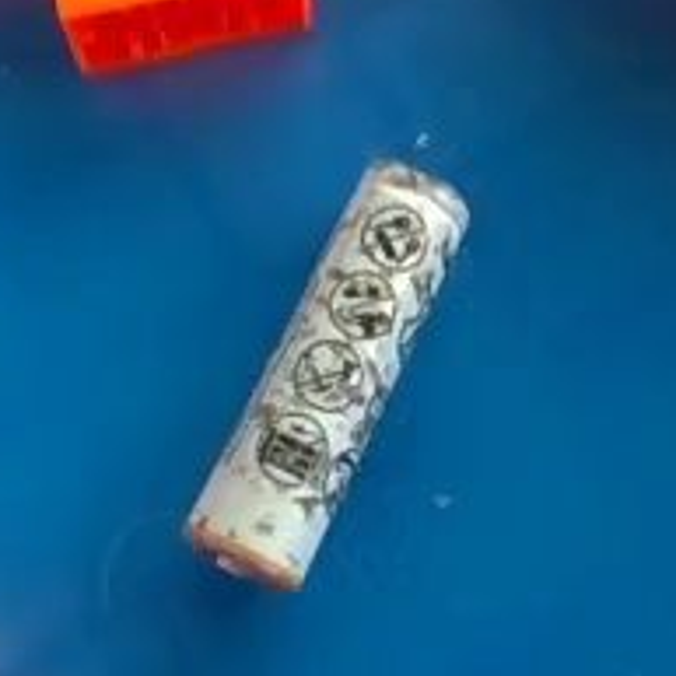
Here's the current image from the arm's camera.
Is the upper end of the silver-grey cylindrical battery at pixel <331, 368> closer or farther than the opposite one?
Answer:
Farther.
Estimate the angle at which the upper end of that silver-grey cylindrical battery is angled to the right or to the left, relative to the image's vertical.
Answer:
Right by 24°.
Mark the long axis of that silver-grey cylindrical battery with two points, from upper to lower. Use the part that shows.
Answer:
<421, 171> and <237, 574>
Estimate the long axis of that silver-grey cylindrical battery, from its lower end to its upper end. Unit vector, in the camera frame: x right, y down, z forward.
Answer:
[0.41, -0.88, 0.26]
